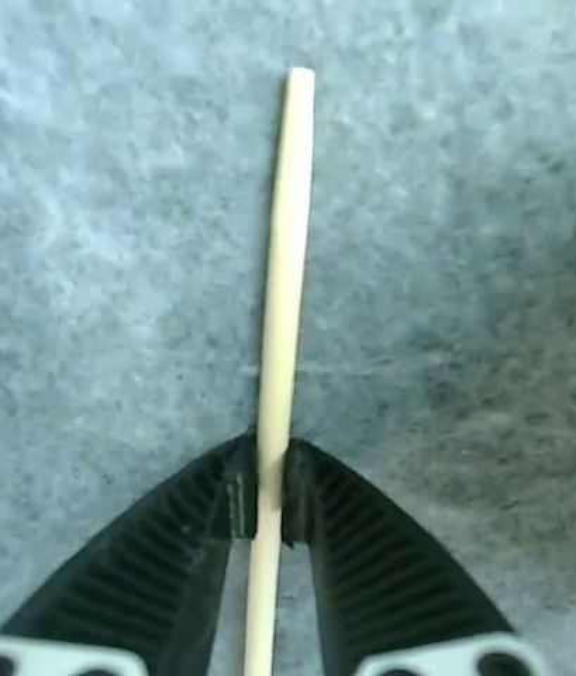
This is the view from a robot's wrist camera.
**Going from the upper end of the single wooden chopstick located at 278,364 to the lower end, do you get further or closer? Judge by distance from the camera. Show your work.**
Ends: lower 255,675; upper 300,67
Axis, upper to lower (right, down, forward): x=-0.07, y=0.95, z=0.30
Result: Further.

